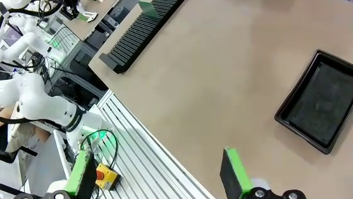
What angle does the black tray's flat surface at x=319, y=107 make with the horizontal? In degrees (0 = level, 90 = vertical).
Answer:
1 deg
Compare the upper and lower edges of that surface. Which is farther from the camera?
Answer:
Upper
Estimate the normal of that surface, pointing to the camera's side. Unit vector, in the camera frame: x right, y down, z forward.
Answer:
x=-0.52, y=-0.47, z=-0.71
